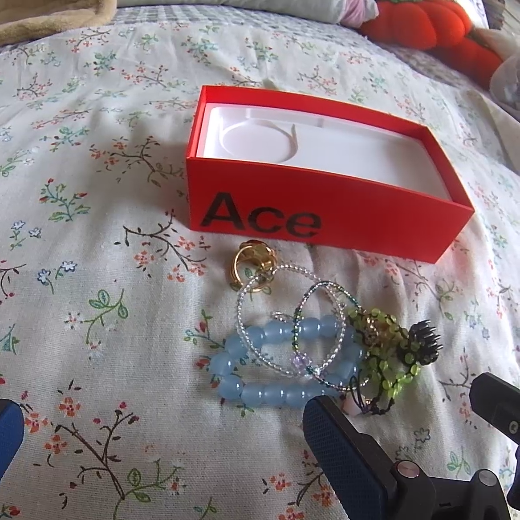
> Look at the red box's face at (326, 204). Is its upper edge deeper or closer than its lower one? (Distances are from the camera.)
closer
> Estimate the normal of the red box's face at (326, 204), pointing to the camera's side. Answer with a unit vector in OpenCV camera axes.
(-0.01, 0.81, -0.59)
